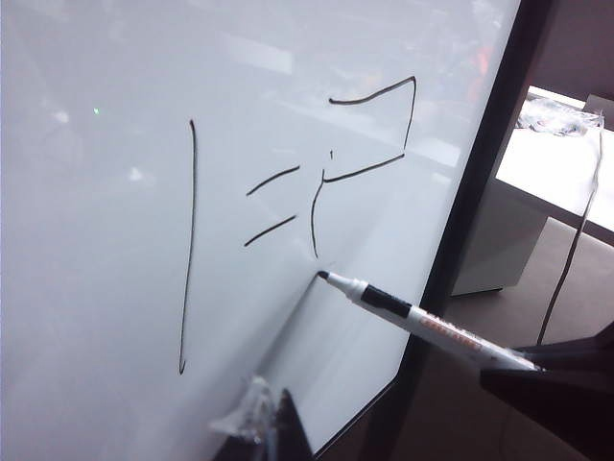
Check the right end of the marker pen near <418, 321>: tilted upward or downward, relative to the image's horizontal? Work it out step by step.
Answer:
Ends: right <537, 379>; left <318, 272>
Result: Downward
